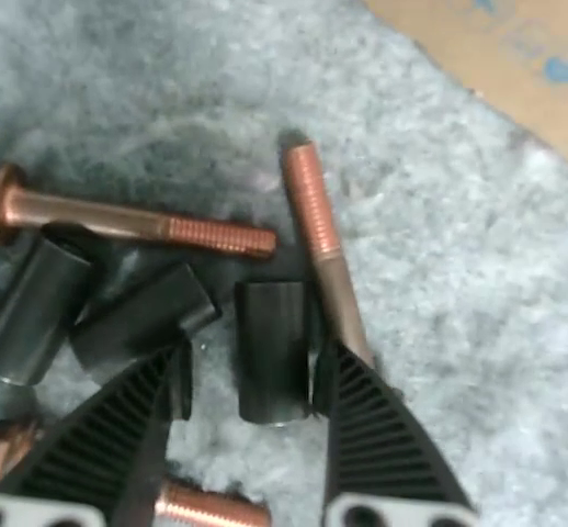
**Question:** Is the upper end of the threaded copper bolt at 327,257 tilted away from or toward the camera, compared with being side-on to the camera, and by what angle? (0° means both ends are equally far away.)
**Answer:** 4 degrees toward

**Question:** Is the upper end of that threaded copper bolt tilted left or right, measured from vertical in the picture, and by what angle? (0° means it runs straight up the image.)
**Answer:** 16 degrees left

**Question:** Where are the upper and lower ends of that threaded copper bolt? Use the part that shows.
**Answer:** 295,146 and 360,370

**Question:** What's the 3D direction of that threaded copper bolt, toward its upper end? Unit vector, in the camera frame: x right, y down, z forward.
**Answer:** x=-0.28, y=-0.96, z=-0.06

